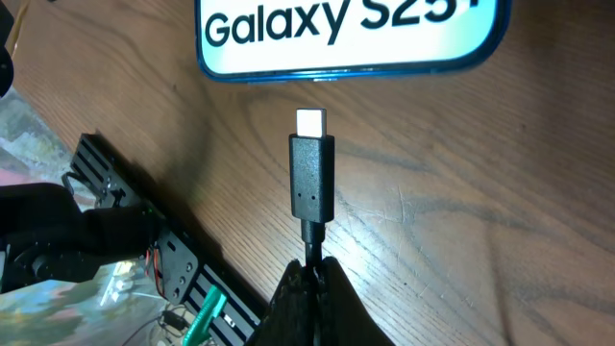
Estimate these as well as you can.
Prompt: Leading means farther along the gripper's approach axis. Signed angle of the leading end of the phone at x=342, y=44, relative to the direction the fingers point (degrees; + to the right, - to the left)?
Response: -65

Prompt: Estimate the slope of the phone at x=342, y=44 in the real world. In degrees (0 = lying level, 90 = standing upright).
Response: 3 degrees

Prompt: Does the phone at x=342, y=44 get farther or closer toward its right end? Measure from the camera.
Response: closer

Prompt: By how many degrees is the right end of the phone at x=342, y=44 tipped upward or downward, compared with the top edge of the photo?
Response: 3 degrees up

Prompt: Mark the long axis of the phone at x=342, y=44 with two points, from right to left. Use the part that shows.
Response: x=505, y=36 and x=196, y=53

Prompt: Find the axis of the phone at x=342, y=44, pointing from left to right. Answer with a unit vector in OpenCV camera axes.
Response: x=0.91, y=0.12, z=-0.40

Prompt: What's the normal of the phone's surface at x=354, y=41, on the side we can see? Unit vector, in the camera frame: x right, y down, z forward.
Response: x=-0.42, y=0.16, z=-0.90

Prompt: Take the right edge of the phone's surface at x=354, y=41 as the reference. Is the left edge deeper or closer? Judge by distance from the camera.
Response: deeper

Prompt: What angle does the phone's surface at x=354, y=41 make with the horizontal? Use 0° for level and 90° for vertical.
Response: 12 degrees

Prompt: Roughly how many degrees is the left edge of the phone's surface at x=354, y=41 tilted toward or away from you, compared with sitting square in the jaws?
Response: 25 degrees away

